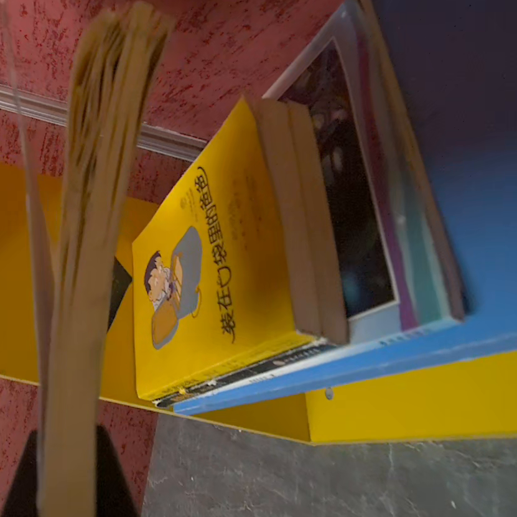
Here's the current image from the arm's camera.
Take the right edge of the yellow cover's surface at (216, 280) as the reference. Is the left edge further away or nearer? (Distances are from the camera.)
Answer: Further away
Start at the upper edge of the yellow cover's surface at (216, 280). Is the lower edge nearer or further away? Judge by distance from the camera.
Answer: Nearer
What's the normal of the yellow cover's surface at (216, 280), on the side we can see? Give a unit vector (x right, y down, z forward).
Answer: (-0.83, -0.13, -0.54)
